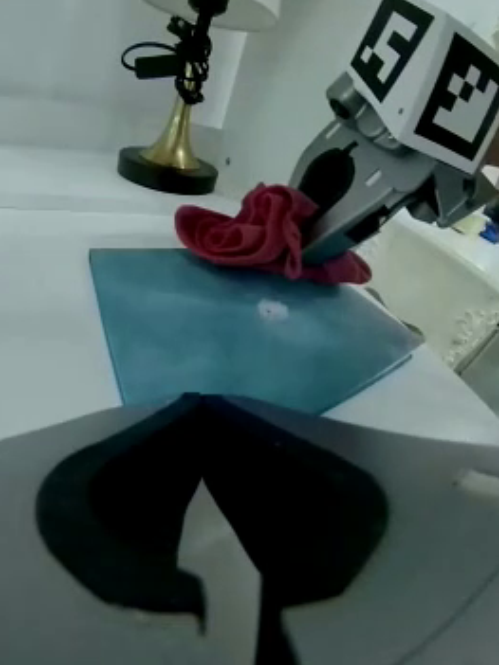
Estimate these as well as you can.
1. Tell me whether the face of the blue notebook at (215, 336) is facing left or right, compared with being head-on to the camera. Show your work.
Normal (right, down, forward): (0.37, -0.66, -0.65)
Result: right
